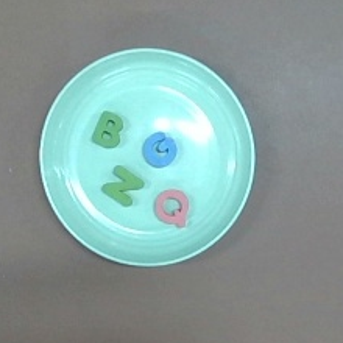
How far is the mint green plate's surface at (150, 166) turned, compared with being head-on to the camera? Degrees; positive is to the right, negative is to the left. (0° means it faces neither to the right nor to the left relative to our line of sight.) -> -3
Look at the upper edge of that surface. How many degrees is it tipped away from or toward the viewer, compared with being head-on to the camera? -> 1 deg away
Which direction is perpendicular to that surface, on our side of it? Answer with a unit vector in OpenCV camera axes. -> [-0.02, 0.00, -1.00]
